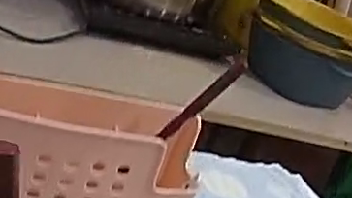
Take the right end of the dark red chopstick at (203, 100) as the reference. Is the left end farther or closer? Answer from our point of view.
farther
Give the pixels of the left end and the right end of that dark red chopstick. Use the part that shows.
(159, 138) and (246, 62)
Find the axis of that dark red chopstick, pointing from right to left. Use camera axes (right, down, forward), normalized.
(-0.74, 0.65, 0.18)
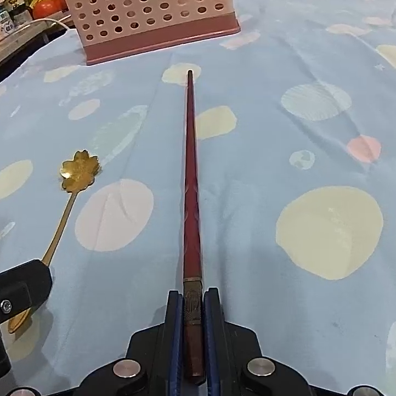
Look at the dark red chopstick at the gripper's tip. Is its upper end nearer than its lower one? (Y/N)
N
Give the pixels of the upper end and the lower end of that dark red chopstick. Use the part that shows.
(189, 71) and (194, 384)
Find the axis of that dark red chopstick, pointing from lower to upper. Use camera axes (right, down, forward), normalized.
(-0.02, -0.67, 0.74)
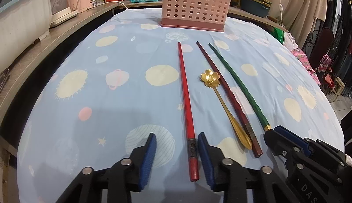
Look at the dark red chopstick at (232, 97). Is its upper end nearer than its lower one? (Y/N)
N
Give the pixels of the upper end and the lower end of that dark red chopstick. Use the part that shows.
(196, 41) and (260, 156)
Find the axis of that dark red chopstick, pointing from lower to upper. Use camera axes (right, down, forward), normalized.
(-0.18, -0.75, 0.63)
